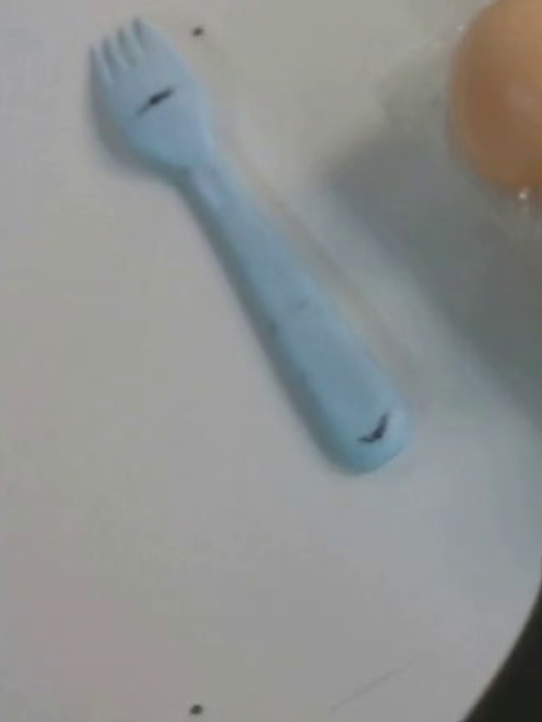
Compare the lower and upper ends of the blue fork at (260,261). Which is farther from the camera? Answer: The upper end
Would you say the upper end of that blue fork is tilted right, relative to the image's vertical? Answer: No
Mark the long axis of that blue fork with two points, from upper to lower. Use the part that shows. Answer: (113,32) and (388,461)
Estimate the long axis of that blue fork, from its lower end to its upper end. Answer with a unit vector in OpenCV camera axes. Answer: x=-0.46, y=-0.77, z=0.44
